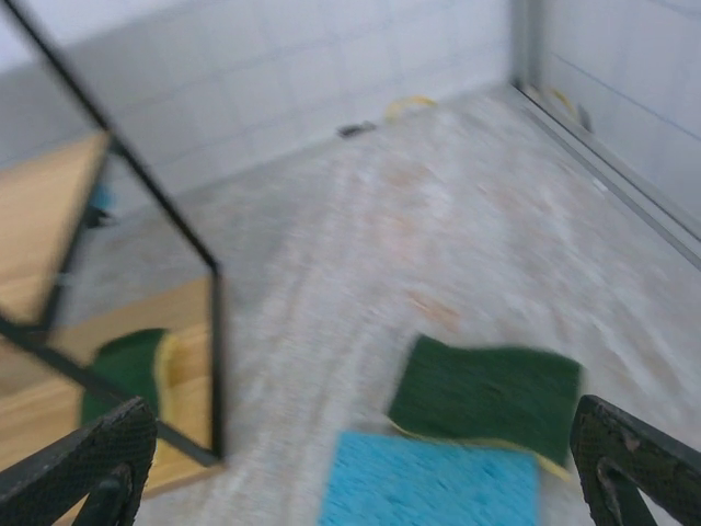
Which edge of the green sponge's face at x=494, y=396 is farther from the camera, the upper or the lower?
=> The upper edge.
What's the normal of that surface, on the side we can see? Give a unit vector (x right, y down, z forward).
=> [-0.27, -0.64, -0.71]
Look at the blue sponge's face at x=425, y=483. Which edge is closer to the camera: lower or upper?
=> The lower edge.
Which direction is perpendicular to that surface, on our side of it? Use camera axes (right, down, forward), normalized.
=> [-0.27, -0.64, -0.72]
